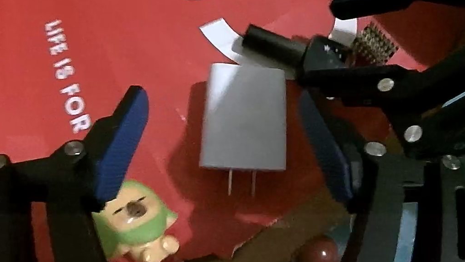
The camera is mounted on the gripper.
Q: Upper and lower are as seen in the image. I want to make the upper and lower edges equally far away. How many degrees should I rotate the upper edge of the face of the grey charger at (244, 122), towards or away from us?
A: turn it towards us by 14°
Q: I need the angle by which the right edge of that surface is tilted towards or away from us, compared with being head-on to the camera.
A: away by 11°
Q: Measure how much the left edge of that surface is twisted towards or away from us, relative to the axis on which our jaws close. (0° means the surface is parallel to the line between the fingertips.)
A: towards by 5°
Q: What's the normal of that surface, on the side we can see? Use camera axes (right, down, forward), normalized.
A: [0.14, -0.20, -0.97]
